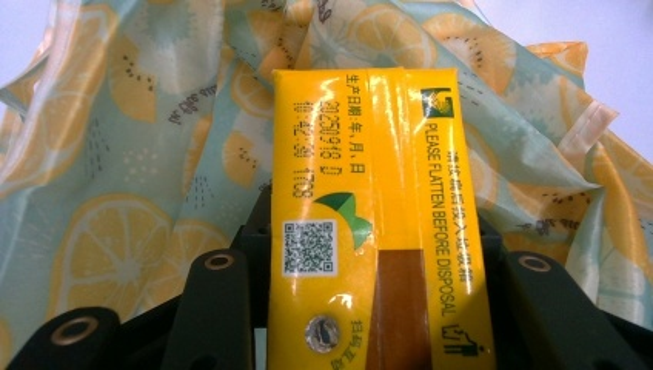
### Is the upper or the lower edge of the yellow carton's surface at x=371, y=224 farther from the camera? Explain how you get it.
Normal (right, down, forward): x=0.05, y=-0.30, z=-0.95
Result: upper

